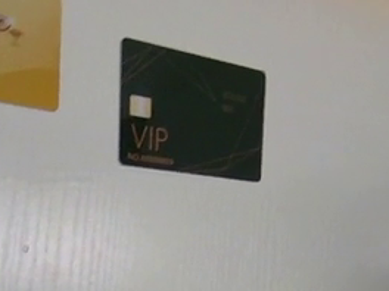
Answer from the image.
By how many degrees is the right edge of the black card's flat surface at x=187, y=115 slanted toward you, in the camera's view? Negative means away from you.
-40
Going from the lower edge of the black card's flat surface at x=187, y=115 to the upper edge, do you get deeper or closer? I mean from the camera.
deeper
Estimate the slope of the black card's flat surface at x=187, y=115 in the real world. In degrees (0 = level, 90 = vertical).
0°
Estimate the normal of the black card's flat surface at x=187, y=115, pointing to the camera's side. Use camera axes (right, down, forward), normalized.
[0.64, -0.18, -0.75]
